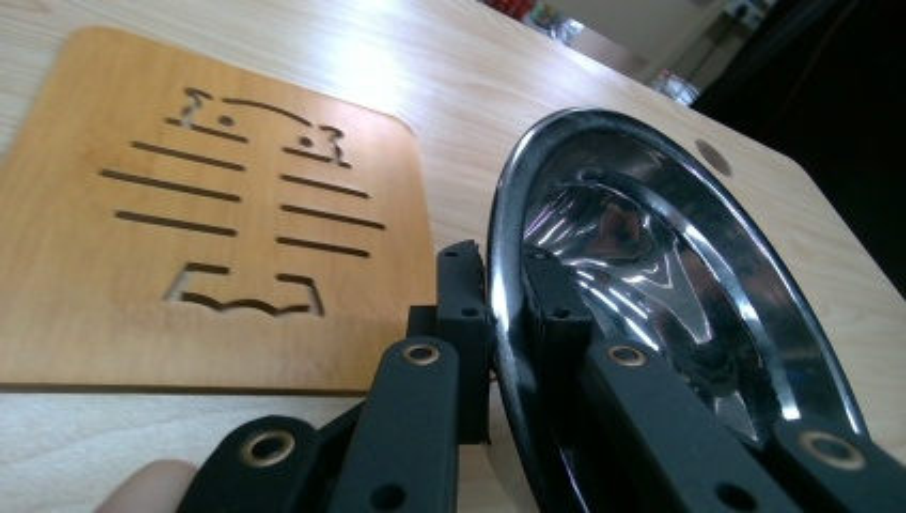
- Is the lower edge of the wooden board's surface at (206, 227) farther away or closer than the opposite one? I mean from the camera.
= Closer
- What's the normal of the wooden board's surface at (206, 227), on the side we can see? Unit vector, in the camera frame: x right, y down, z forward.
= x=0.47, y=-0.54, z=-0.70
